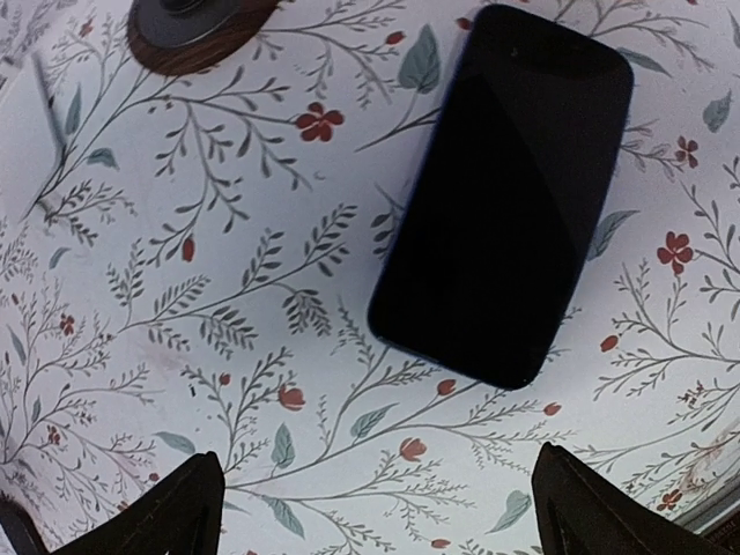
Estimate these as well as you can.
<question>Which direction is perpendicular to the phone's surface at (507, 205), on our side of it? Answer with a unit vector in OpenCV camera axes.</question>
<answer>(-0.13, 0.06, -0.99)</answer>
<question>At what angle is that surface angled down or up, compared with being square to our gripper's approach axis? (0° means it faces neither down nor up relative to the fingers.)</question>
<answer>Up by 22 deg</answer>
